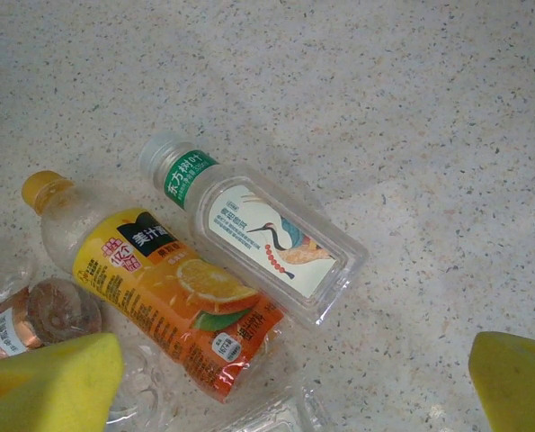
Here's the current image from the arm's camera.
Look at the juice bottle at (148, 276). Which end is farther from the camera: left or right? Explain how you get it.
Ends: right (251, 363); left (31, 176)
Axis, left to right (right, down, forward): x=0.78, y=0.55, z=-0.29
Result: the left end

